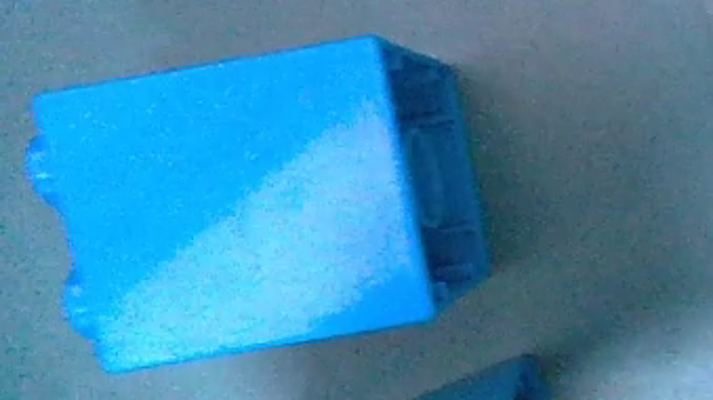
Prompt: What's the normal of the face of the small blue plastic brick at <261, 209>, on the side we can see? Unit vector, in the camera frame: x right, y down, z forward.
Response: (-0.33, 0.08, -0.94)

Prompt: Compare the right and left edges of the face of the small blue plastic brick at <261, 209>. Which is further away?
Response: left

